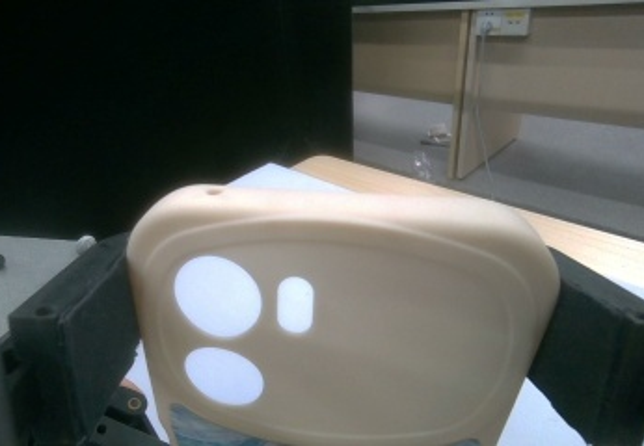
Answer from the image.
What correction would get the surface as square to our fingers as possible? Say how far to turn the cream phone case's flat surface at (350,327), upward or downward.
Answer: turn it 2 degrees upward
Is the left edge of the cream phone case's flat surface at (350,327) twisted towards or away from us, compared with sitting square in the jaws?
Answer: away from us
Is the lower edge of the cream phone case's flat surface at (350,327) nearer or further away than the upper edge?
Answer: further away
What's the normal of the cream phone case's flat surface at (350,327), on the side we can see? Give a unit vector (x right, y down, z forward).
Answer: (-0.04, 0.32, -0.95)
